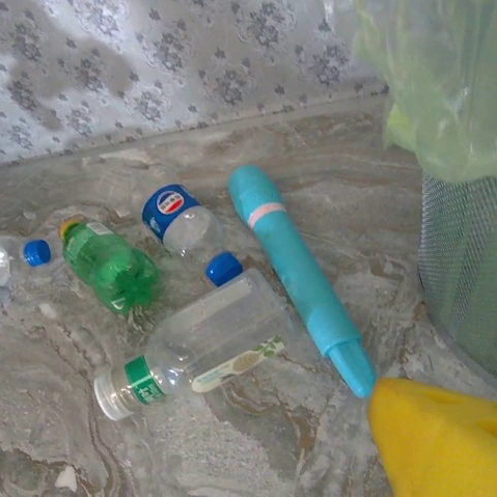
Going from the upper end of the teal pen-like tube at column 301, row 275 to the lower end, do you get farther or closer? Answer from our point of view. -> Closer.
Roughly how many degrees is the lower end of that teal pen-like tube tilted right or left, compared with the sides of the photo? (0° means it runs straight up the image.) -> 30° right.
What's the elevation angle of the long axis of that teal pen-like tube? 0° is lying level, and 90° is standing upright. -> 4°.
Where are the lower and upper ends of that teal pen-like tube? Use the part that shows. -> column 371, row 395 and column 238, row 168
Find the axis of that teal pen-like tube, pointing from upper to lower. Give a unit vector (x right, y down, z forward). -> (0.38, 0.75, -0.54)
